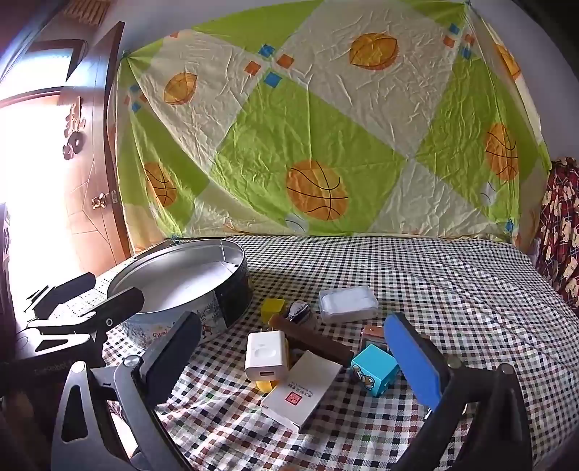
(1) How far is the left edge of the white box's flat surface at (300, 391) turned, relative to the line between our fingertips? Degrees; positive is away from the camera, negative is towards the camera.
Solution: -2
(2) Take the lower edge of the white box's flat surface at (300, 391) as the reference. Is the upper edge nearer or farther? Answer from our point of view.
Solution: farther
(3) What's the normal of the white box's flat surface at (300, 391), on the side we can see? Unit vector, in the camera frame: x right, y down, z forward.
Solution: (0.03, -0.92, -0.39)
